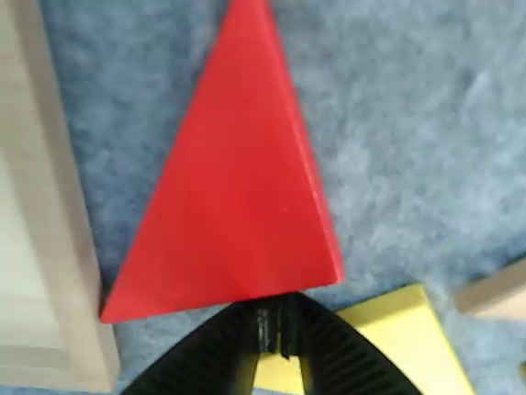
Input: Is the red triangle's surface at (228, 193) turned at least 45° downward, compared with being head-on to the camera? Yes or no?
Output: no
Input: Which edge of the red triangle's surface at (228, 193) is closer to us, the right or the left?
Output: the right edge
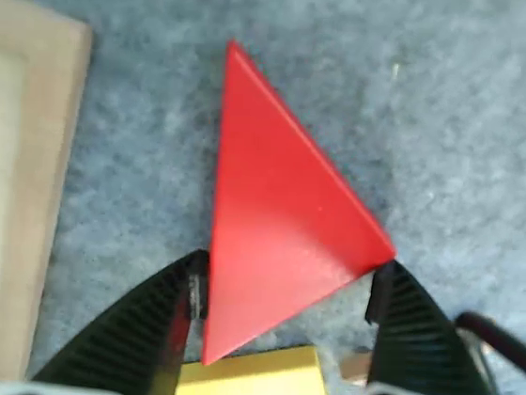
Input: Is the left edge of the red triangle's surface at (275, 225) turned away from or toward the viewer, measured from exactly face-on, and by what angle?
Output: 6° toward the viewer
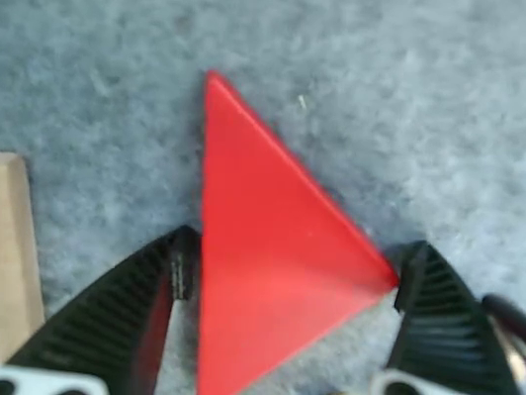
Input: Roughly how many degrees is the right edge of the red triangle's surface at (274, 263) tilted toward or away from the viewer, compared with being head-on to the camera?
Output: 2° away from the viewer
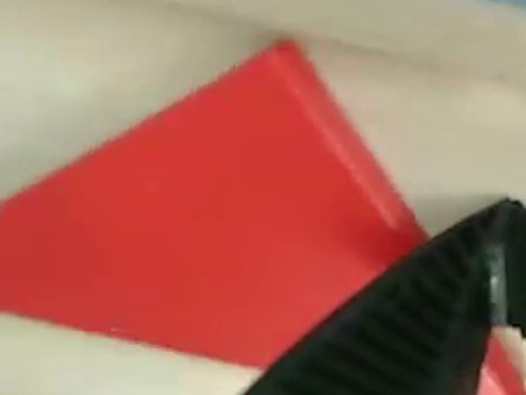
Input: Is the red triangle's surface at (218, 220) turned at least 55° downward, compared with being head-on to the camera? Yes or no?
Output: no
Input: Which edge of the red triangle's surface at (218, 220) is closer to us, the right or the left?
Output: the right edge
